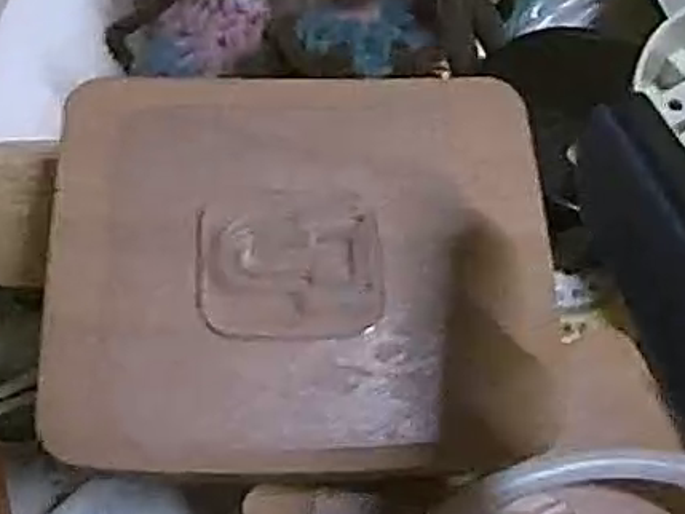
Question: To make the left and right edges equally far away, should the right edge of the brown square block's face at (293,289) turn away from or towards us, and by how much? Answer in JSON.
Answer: {"turn": "towards", "degrees": 5}

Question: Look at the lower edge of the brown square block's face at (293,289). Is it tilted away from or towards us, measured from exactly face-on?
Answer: Towards.

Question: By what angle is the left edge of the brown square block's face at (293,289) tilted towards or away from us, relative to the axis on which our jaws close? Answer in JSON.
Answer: {"direction": "towards", "degrees": 2}

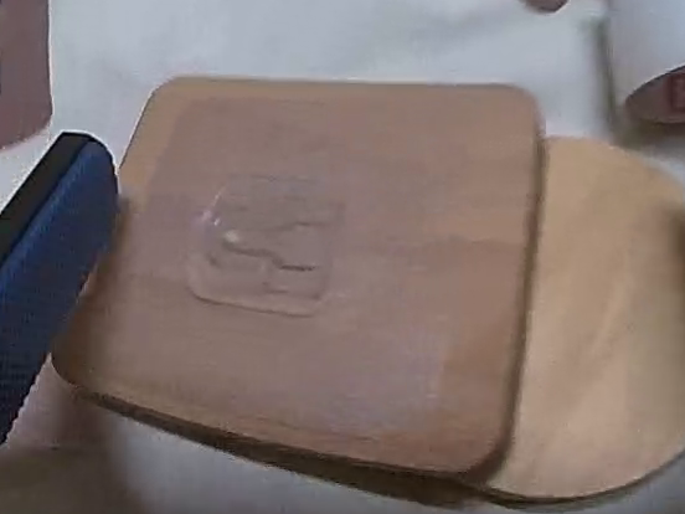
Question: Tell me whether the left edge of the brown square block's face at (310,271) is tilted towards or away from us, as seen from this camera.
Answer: Away.

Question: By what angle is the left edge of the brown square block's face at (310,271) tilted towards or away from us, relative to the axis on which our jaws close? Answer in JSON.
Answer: {"direction": "away", "degrees": 14}

